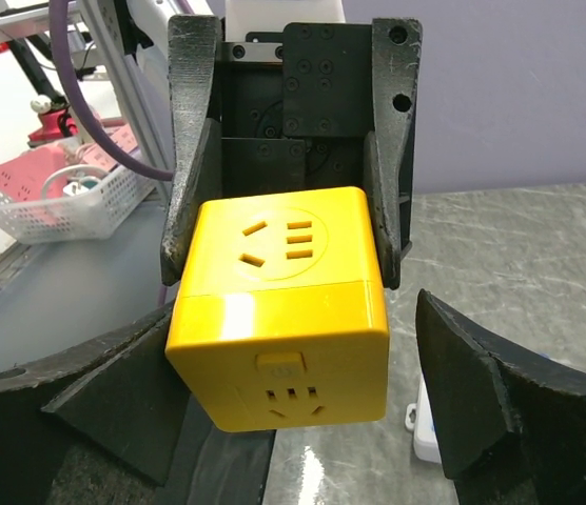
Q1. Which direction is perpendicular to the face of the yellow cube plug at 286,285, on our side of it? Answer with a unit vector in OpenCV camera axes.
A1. (-0.14, -0.65, -0.74)

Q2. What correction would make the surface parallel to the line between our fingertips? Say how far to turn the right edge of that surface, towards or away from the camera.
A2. Turn it 5 degrees away from the camera

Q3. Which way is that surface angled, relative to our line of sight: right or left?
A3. Left

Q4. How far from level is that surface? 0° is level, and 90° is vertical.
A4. 13 degrees

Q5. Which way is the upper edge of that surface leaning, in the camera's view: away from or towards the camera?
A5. Away from the camera

